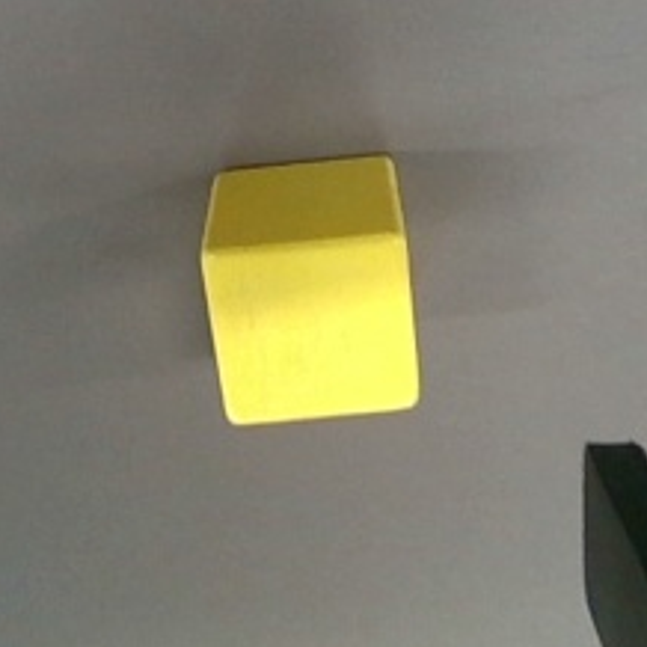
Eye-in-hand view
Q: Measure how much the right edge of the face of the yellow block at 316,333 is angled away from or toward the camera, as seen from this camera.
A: Toward the camera by 3°
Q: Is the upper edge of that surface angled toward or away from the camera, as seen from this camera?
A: Toward the camera
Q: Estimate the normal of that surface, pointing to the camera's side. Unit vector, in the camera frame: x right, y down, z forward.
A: [-0.04, 0.52, -0.86]
